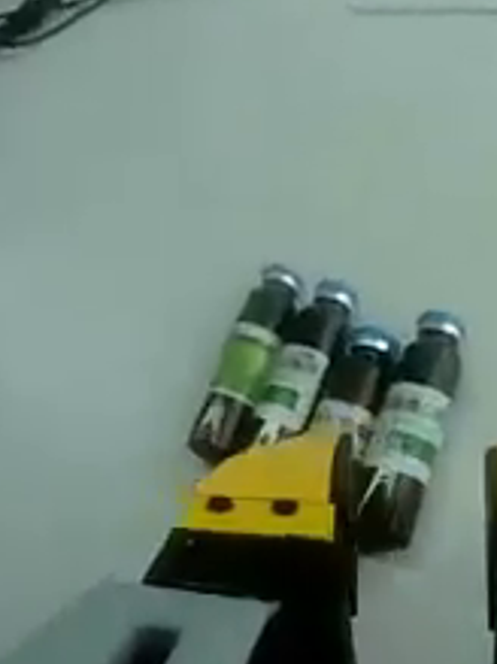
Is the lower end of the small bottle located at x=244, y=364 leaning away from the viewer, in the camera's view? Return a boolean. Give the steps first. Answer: Ends: lower x=205, y=460; upper x=285, y=267
Axis, upper to lower (right, down, forward): x=-0.38, y=0.85, z=-0.37
Result: False
